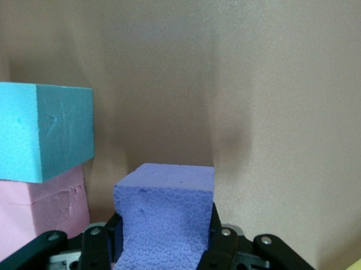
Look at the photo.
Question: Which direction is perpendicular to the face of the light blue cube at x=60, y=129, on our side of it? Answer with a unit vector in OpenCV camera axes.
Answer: [0.99, 0.05, -0.13]

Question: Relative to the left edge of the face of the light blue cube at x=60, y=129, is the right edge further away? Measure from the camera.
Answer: yep

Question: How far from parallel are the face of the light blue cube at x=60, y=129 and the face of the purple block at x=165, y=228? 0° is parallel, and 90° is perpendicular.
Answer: 89°

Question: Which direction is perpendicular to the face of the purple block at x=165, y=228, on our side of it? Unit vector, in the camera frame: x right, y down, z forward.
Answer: [-0.13, 0.11, -0.99]

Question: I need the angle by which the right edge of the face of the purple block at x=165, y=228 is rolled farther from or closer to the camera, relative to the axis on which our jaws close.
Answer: closer by 7°

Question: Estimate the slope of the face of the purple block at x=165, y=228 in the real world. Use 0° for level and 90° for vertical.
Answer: 3°

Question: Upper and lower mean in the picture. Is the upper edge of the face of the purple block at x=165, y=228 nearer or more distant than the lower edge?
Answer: nearer

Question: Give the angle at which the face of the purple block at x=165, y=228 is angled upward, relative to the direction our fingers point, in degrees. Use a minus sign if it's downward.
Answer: -2

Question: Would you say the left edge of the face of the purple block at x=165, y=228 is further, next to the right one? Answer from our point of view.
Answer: yep

